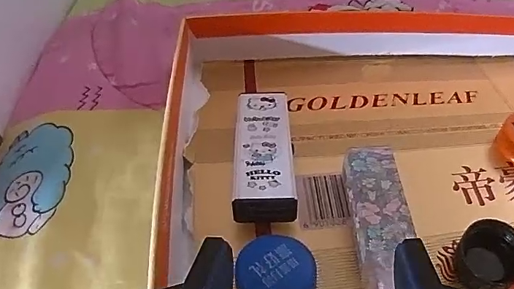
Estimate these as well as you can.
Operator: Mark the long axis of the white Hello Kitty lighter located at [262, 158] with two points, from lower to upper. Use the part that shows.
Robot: [263, 224] and [263, 92]
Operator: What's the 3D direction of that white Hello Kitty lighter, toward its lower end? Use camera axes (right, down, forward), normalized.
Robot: (-0.01, 0.62, -0.78)
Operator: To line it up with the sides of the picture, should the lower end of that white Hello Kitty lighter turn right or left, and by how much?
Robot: 0°
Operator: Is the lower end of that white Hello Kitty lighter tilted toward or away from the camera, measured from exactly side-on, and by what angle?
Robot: 51° toward
